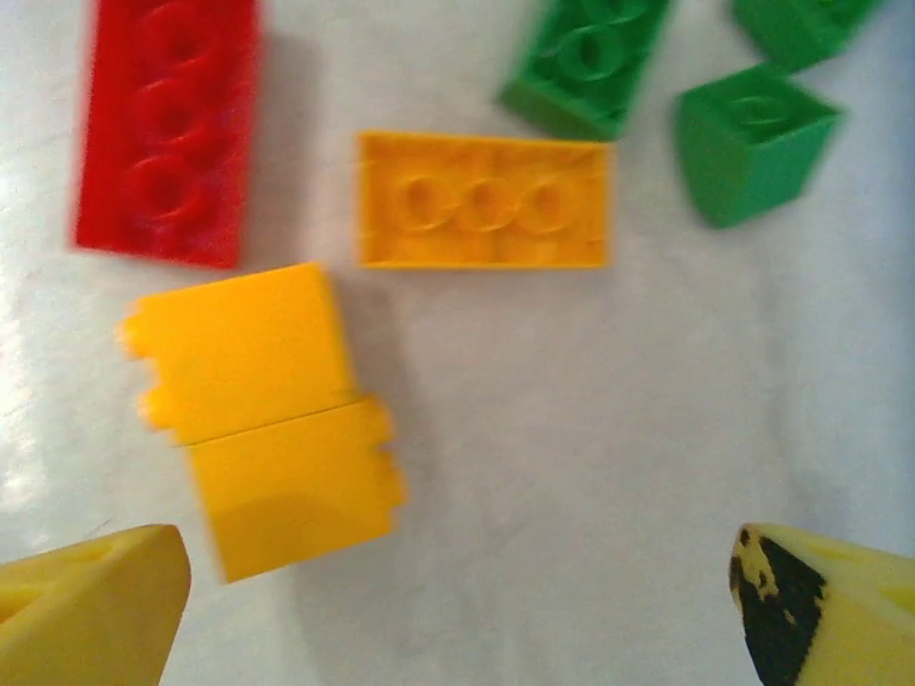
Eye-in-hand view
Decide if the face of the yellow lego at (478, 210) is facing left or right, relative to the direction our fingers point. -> right
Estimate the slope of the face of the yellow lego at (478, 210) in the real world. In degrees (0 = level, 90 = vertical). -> 1°
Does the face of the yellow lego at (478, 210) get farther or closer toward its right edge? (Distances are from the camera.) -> farther
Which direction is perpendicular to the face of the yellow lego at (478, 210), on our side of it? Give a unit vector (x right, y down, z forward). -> [0.23, 0.07, -0.97]
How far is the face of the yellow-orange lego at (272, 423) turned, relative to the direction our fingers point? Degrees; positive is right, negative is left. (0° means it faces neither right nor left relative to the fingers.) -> 14
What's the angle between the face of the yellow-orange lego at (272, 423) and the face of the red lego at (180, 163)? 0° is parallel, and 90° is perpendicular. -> 7°
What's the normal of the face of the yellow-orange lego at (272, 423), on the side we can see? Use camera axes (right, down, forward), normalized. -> [0.23, 0.05, -0.97]
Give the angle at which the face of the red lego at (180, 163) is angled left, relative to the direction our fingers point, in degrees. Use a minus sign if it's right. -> -20
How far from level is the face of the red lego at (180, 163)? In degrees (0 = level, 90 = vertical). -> 5°
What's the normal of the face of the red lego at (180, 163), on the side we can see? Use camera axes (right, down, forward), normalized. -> [0.33, 0.11, -0.94]
